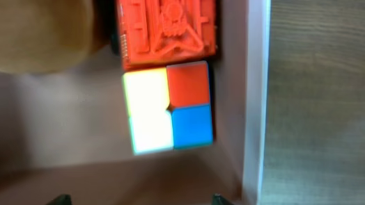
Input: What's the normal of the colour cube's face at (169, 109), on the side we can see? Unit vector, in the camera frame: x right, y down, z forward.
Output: [0.23, 0.12, -0.97]
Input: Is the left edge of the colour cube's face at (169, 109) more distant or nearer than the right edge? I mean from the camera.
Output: nearer
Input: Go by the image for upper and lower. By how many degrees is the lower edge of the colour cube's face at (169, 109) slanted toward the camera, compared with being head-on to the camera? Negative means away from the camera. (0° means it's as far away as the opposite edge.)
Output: -9
